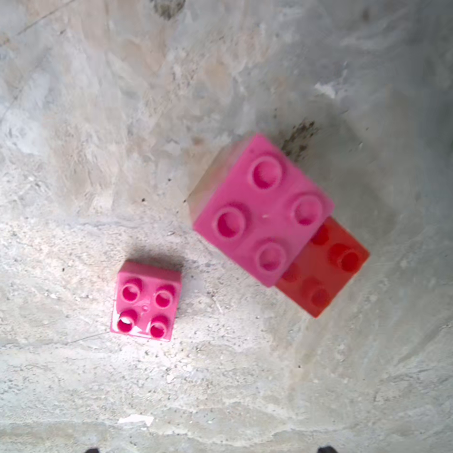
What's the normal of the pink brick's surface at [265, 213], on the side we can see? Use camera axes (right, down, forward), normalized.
[0.11, 0.16, -0.98]

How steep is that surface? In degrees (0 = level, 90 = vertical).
3°

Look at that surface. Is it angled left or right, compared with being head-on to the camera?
Right

